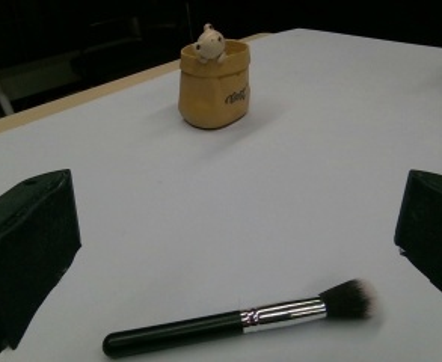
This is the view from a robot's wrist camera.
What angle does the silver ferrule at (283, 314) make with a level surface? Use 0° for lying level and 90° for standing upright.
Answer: 1 deg
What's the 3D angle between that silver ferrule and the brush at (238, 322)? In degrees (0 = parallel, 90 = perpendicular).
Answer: 1 deg
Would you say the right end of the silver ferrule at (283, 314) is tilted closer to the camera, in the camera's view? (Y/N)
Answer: N
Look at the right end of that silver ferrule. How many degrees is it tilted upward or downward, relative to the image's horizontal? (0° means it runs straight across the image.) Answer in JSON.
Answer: {"direction": "up", "degrees": 10}
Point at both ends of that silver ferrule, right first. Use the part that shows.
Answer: (325, 306) and (242, 321)
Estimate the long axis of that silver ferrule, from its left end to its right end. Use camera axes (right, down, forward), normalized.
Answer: [0.99, -0.14, 0.10]
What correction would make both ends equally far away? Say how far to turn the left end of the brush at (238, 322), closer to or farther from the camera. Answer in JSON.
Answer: {"turn": "farther", "degrees": 7}
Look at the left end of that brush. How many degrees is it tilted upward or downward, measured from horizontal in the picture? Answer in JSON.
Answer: {"direction": "down", "degrees": 10}
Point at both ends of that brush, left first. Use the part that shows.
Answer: (103, 347) and (373, 297)
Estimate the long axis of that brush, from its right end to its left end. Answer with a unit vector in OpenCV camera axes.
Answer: [-0.98, 0.14, -0.12]
